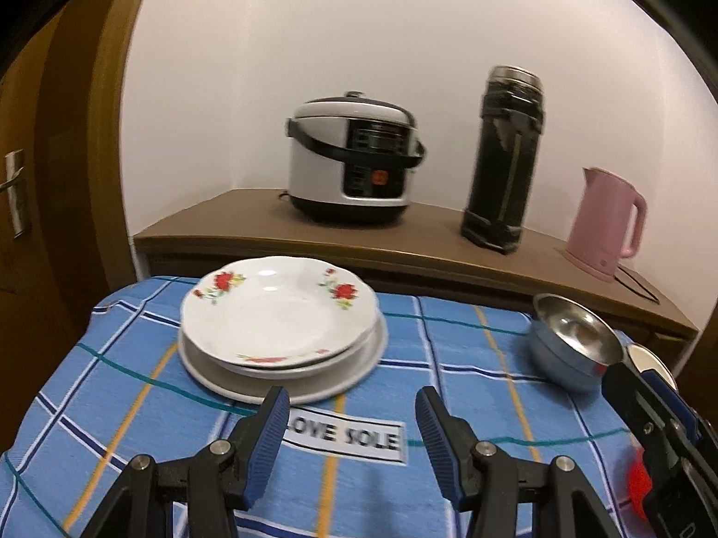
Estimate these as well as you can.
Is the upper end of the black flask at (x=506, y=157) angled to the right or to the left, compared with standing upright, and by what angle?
3° left.
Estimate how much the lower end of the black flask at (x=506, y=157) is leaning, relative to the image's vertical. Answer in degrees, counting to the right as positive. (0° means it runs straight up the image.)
-8
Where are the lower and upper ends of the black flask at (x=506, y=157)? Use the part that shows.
(x=488, y=248) and (x=514, y=67)
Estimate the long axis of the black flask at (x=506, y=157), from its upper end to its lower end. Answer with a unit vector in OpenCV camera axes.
(-0.08, 0.91, 0.41)
